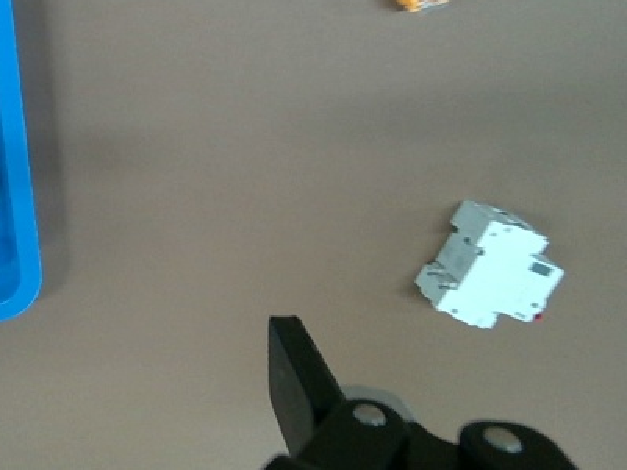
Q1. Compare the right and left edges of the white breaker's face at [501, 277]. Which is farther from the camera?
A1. The right edge

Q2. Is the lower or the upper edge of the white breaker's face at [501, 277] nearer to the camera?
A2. The upper edge

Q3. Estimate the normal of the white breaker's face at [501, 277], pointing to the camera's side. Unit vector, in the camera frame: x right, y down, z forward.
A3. x=0.25, y=0.44, z=-0.86

